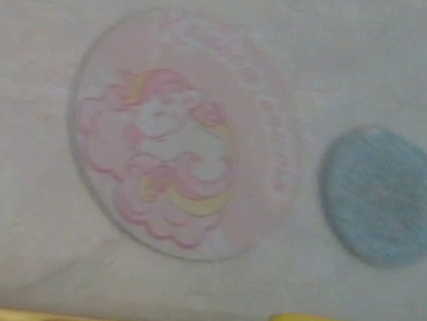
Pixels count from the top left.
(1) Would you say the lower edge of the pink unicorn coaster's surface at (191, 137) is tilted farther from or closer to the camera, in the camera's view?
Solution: closer
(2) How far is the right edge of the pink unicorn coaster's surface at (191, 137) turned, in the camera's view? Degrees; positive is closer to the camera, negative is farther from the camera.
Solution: -34
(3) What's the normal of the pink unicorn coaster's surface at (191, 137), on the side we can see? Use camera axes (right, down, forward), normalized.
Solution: [0.58, -0.17, -0.80]
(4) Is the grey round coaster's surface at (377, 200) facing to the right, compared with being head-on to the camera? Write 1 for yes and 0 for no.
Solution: 1
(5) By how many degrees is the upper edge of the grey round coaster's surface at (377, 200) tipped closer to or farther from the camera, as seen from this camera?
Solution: farther by 10 degrees
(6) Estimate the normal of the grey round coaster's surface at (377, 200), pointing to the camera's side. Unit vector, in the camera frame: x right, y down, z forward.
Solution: [0.56, -0.17, -0.81]
